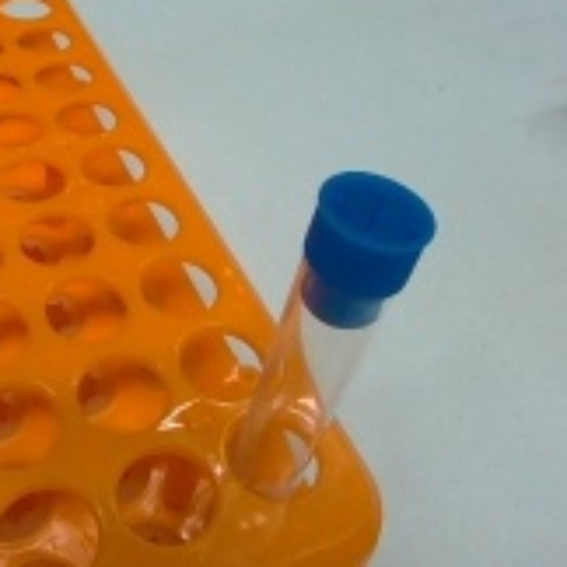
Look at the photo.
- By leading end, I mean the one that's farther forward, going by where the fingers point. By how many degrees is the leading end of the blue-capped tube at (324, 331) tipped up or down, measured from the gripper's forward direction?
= 66° down
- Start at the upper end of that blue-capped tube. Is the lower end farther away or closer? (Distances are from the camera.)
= farther away
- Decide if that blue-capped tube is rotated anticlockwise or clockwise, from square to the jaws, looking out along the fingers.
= clockwise
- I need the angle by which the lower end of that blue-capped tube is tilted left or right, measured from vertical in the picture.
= 24° left
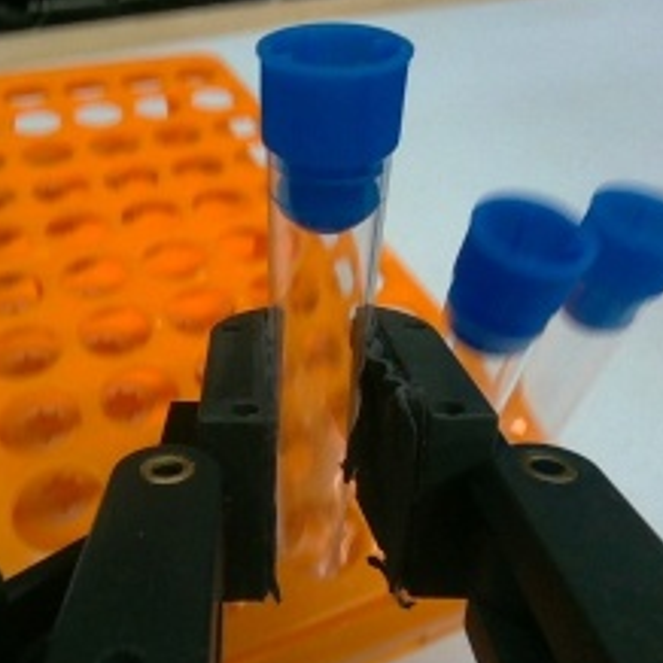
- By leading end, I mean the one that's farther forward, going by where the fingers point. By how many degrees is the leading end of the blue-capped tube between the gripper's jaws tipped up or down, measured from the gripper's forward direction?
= 73° down
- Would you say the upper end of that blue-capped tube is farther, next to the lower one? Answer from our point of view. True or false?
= false
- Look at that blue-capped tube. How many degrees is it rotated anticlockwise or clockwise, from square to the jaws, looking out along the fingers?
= 0°
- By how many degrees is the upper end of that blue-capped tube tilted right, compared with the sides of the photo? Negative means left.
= 3
